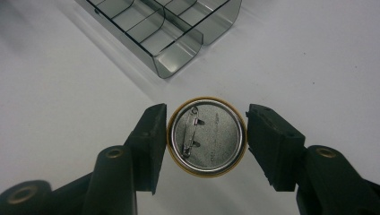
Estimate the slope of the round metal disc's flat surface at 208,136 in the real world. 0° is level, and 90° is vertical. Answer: 10 degrees
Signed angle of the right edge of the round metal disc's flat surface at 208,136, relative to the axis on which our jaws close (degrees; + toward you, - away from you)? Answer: 1
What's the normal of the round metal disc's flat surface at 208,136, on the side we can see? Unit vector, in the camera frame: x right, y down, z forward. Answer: [-0.01, -0.25, -0.97]
